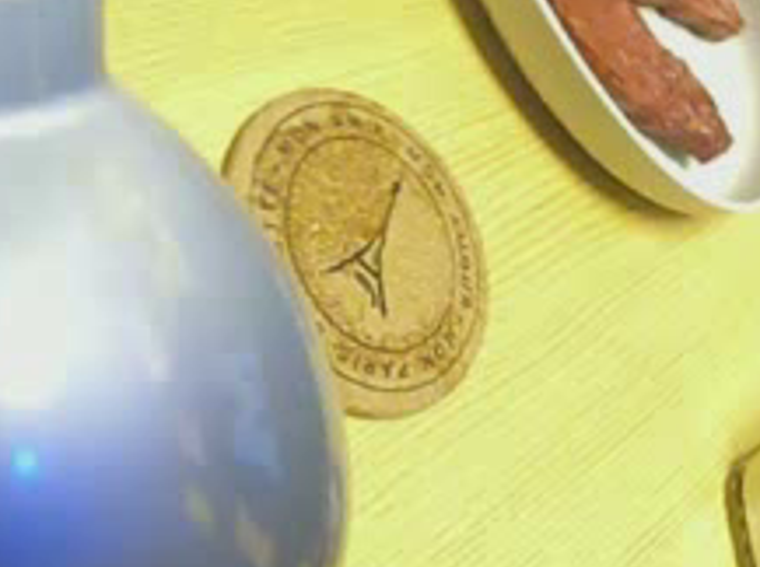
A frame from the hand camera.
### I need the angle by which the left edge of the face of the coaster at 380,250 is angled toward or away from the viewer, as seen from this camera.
Toward by 39°

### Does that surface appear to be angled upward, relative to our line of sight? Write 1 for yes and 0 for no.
1

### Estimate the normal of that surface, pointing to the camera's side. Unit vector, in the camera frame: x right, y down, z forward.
[0.60, -0.27, -0.75]

